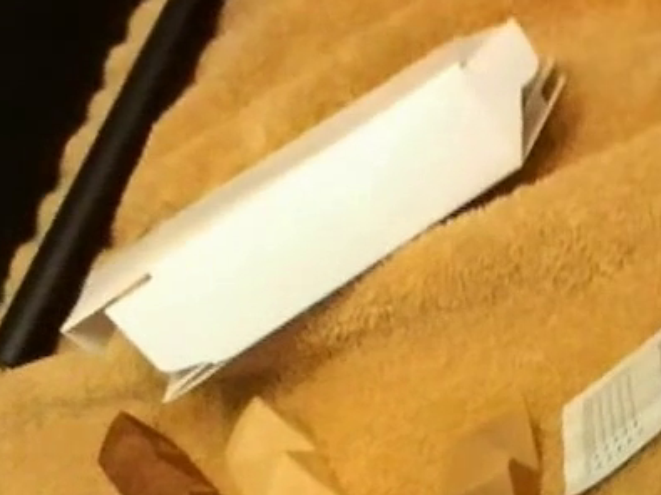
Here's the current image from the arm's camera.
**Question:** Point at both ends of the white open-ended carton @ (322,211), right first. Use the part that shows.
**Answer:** (553,60) and (90,363)

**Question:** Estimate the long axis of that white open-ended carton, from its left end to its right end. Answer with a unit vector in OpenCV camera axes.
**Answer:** (0.82, -0.53, -0.21)

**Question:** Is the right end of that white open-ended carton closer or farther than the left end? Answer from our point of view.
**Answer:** closer

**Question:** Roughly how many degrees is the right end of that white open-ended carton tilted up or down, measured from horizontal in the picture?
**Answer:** up by 33 degrees

